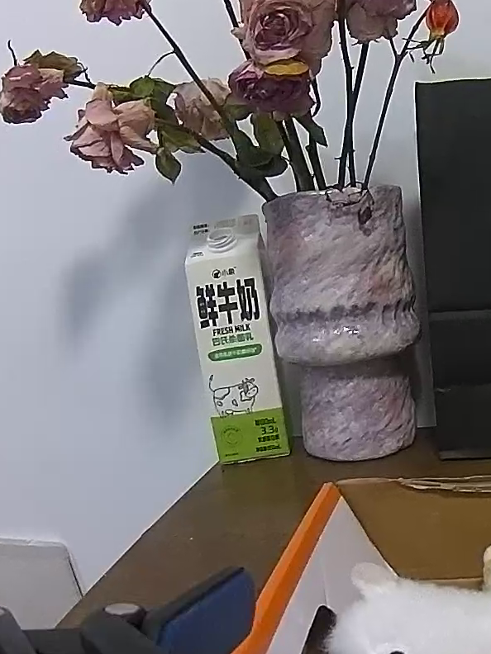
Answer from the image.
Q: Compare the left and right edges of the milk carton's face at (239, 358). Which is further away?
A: Left.
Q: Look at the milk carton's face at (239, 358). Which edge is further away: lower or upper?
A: Lower.
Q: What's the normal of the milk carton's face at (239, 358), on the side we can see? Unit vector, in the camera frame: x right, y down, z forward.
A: (-0.16, 0.12, -0.98)
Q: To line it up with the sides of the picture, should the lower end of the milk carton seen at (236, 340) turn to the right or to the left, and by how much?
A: Turn it left by 8°.
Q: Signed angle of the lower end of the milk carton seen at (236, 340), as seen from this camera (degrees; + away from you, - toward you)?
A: 6
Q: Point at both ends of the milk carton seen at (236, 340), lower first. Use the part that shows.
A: (257, 461) and (221, 218)
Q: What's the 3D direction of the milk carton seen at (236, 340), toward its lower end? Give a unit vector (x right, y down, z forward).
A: (0.15, 0.98, 0.09)
